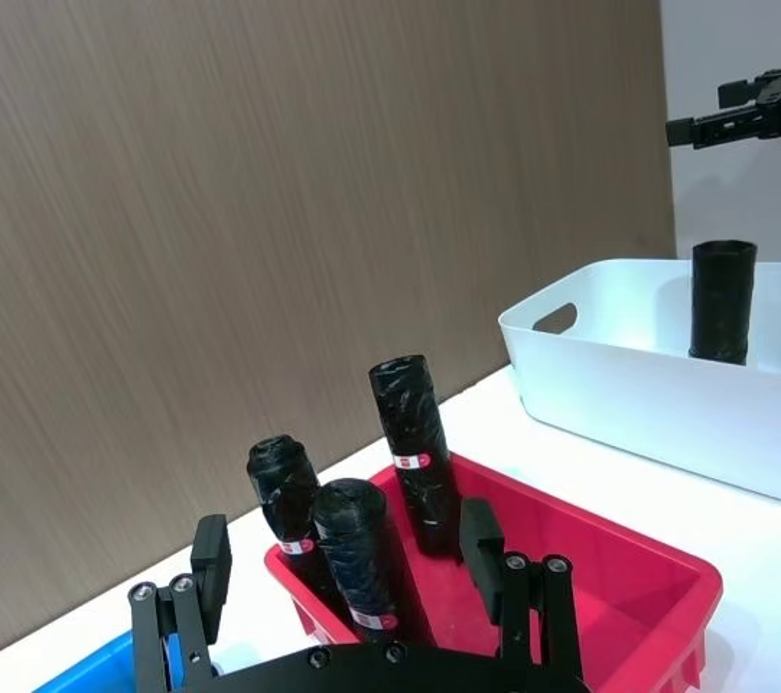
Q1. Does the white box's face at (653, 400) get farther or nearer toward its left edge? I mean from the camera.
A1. farther

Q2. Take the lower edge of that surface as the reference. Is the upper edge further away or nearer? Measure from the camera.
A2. nearer

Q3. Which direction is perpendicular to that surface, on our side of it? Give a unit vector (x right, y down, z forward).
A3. x=-0.75, y=0.48, z=-0.45

